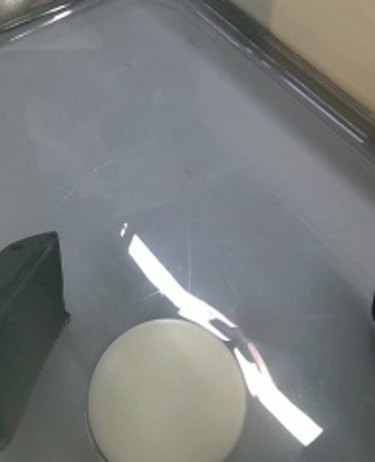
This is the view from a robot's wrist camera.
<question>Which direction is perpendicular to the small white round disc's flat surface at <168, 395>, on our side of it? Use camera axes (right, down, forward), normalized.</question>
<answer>[0.02, -0.47, -0.88]</answer>
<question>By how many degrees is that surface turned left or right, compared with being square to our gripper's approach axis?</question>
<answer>0 degrees.</answer>
